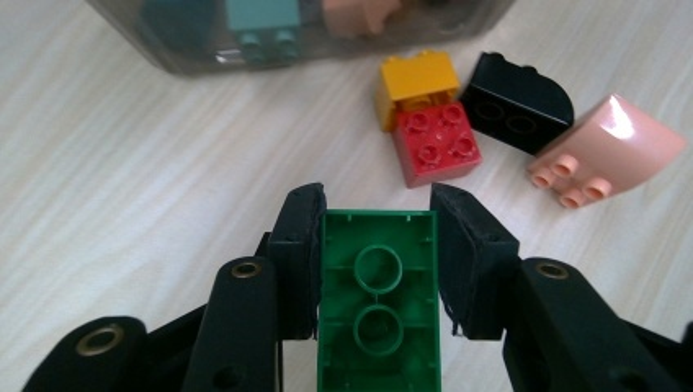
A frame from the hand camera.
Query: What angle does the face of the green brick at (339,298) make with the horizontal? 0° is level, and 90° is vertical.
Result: 2 degrees
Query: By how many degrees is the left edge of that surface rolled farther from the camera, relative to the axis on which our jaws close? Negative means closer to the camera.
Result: -2
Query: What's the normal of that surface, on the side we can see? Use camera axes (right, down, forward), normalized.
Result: [0.03, -0.24, -0.97]
